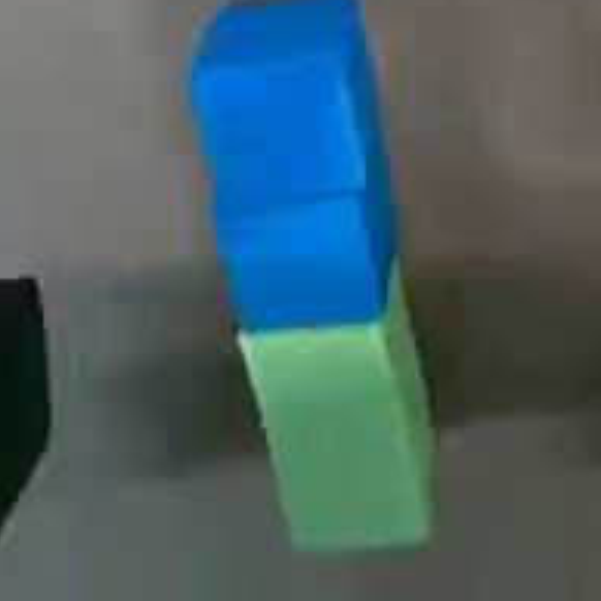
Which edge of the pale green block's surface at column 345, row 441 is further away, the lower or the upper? The lower edge.
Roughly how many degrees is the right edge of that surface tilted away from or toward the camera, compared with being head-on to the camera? Toward the camera by 9 degrees.
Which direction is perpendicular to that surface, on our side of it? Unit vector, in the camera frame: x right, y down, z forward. x=-0.15, y=0.60, z=-0.79
